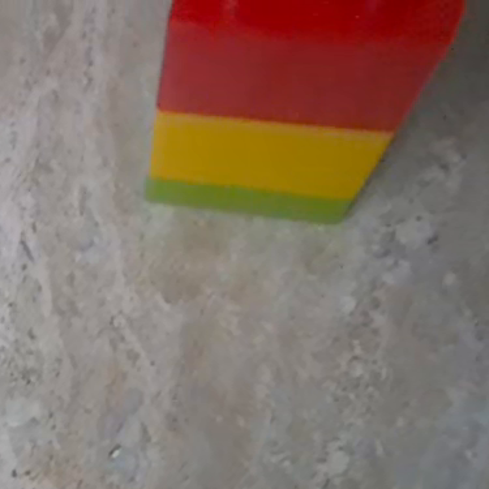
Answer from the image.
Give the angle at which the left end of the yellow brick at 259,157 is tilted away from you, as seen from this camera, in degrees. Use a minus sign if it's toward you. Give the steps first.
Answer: Ends: left 149,146; right 378,169
Axis, right to left (right, down, forward): (-0.97, -0.22, -0.03)
Result: -1
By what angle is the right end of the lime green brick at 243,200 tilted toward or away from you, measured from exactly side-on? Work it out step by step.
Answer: Ends: right 348,214; left 145,188
Axis, left to right (right, down, forward): (0.97, 0.23, 0.01)
Result: 0°
